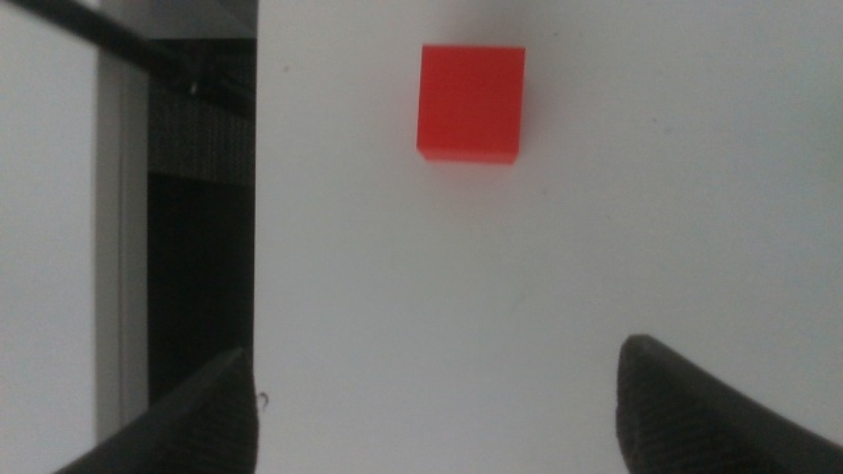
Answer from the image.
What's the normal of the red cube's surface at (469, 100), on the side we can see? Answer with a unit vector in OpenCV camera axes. x=-0.10, y=0.04, z=-0.99
